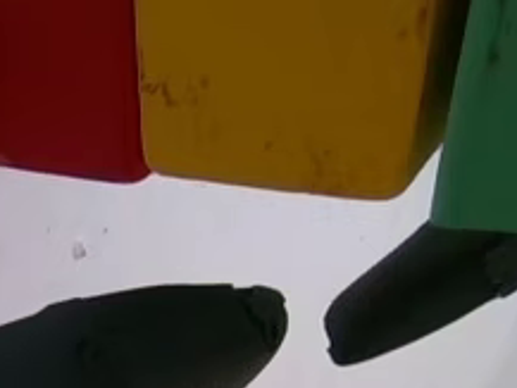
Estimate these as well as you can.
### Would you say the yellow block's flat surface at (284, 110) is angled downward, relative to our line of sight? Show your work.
Normal (right, down, forward): (-0.34, 0.44, -0.83)
Result: yes

